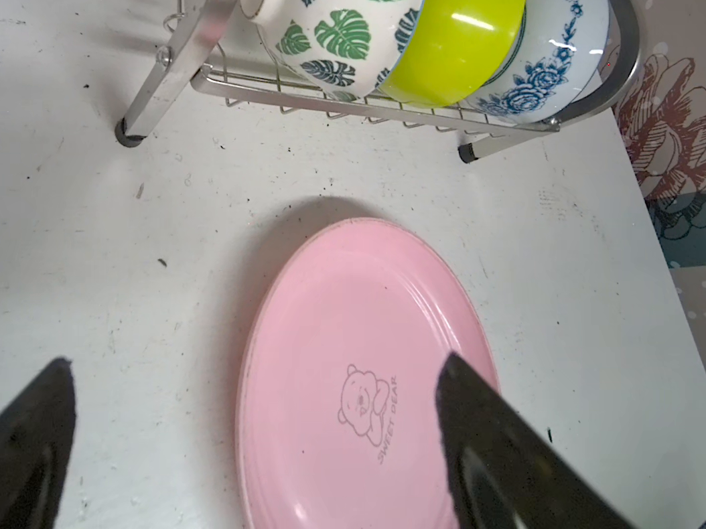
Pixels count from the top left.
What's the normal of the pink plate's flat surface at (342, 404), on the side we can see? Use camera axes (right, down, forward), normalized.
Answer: [0.66, -0.09, -0.74]
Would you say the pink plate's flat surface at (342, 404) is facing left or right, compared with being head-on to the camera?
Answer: Right.
